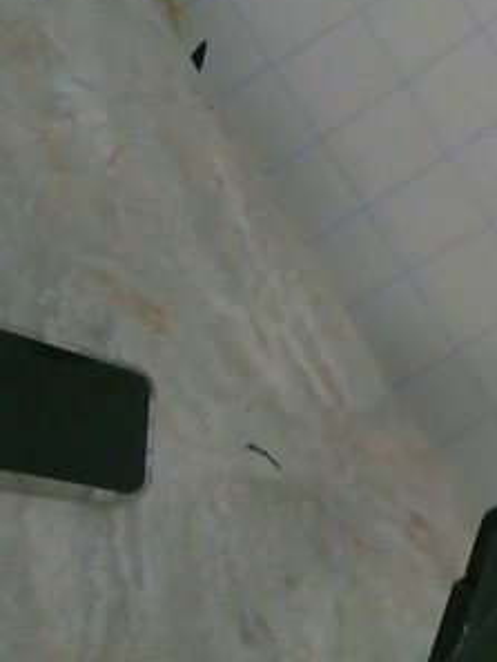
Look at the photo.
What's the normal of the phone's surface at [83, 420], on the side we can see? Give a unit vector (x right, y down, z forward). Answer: x=0.68, y=-0.44, z=-0.59
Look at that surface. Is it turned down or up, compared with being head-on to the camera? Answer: Up
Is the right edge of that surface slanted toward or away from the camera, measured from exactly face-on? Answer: Away
